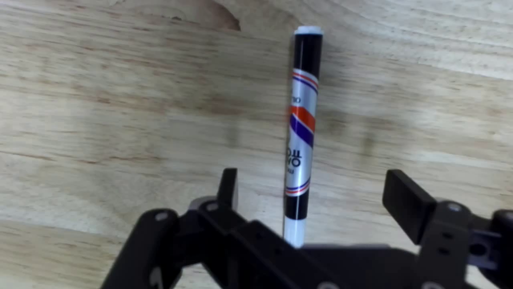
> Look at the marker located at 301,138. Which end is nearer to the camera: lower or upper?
The upper end
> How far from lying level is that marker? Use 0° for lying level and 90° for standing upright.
1 degree
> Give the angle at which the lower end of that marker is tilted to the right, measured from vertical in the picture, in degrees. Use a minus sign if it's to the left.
-4
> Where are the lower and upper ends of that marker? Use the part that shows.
293,247 and 309,26
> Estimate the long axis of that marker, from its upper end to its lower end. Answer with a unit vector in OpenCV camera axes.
(-0.03, 0.97, 0.25)
